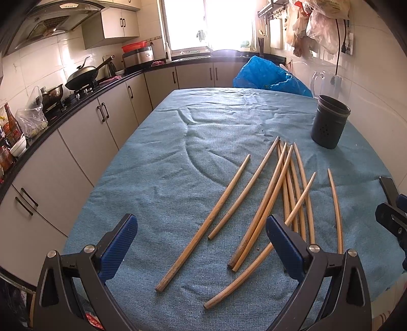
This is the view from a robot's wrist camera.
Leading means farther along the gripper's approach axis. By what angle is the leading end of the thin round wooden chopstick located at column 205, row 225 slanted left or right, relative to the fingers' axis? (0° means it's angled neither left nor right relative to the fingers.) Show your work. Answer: Ends: upper column 250, row 154; lower column 156, row 291
Axis, lower to upper (right, down, forward): (0.52, -0.59, 0.62)
Fingers: (-0.02, -0.23, 0.97)
Result: Right by 36 degrees.
